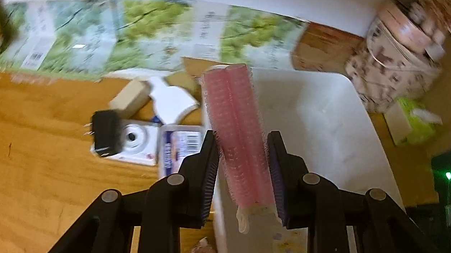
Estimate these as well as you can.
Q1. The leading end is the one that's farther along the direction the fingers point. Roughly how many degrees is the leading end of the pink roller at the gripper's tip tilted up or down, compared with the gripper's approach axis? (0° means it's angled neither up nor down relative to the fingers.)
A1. up by 72°

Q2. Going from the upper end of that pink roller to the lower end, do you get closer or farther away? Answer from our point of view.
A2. farther away

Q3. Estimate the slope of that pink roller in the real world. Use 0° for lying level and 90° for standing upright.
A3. 33°

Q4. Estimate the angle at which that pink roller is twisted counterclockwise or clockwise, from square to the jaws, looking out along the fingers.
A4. counterclockwise by 12°

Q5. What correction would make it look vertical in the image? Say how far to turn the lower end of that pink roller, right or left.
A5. turn it left by 11°

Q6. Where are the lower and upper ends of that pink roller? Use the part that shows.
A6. (254, 213) and (225, 66)

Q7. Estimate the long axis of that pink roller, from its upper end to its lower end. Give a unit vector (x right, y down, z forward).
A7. x=0.19, y=0.97, z=0.13

